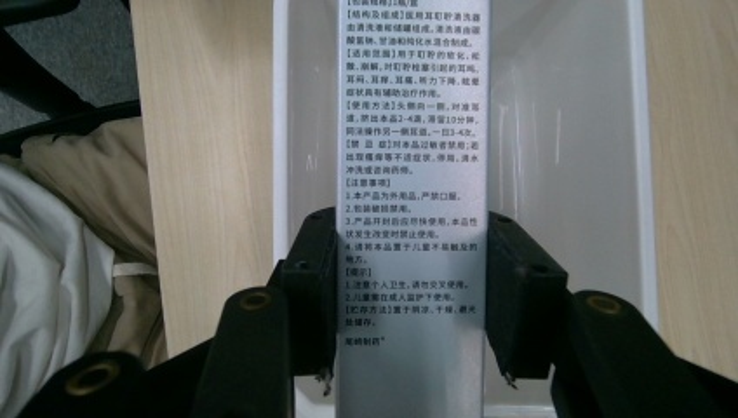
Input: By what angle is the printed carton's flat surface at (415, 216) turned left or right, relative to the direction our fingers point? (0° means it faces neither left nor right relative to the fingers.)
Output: 1° right.
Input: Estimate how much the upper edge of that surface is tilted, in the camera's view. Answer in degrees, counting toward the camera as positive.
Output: 2
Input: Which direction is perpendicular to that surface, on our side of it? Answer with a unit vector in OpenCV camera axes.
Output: (0.03, 0.01, -1.00)
